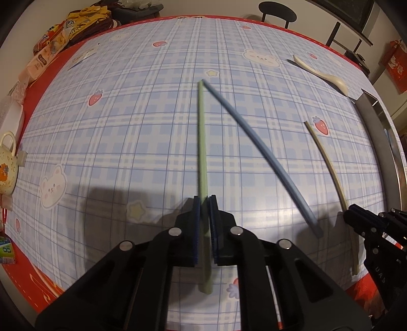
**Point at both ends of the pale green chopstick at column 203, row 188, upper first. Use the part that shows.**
column 199, row 80 and column 207, row 294

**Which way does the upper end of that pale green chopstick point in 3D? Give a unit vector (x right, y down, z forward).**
x=-0.04, y=-0.94, z=0.34

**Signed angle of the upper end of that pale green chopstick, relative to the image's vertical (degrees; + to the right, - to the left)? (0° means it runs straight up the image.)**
-2

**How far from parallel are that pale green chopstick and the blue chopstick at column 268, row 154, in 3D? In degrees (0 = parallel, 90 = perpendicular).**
30 degrees

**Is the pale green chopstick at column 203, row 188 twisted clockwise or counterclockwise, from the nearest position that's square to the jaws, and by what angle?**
Counterclockwise by 3 degrees

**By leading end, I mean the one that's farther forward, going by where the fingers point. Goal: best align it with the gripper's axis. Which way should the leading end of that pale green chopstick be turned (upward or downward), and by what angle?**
Turn it downward by 54 degrees

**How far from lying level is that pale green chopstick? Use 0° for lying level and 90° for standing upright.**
0 degrees

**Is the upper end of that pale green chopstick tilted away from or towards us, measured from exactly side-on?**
Away from us

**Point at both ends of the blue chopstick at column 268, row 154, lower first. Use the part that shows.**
column 320, row 238 and column 202, row 80

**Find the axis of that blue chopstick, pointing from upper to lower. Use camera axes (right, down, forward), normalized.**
x=0.53, y=0.80, z=-0.28

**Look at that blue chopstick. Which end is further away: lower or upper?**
The upper end

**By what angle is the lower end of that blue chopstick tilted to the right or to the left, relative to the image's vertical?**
To the right by 37 degrees

